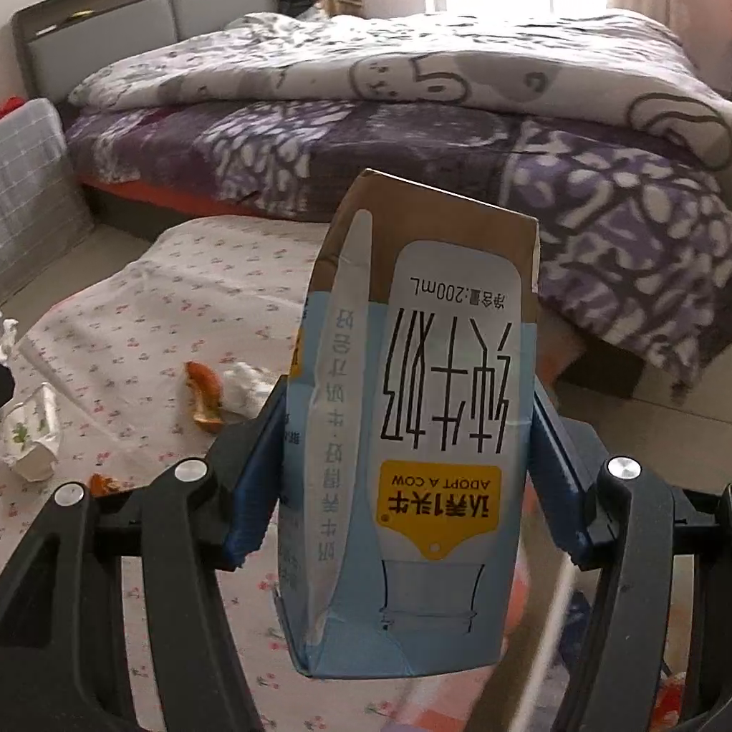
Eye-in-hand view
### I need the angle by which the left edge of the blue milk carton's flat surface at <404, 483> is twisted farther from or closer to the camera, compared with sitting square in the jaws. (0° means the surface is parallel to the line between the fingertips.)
closer by 11 degrees

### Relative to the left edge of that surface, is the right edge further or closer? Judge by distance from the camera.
further

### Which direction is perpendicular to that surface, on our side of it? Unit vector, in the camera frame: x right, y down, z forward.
x=0.11, y=-0.09, z=-0.99

